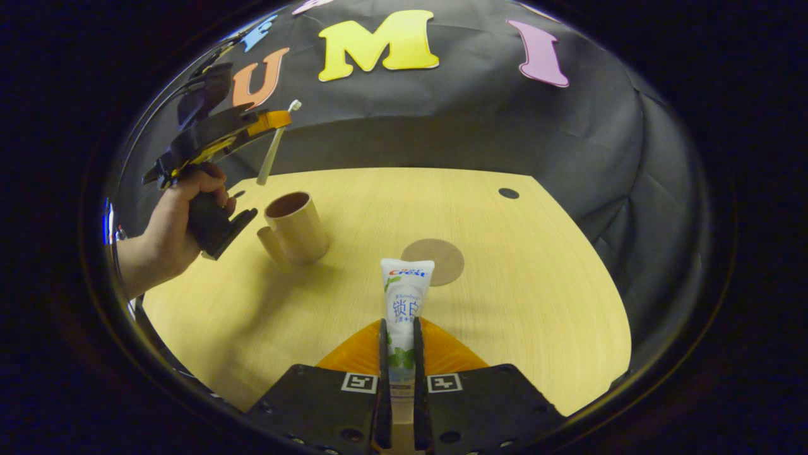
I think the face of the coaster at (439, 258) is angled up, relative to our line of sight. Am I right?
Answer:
Yes.
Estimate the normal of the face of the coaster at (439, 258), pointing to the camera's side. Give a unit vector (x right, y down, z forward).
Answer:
(-0.01, -0.74, -0.67)
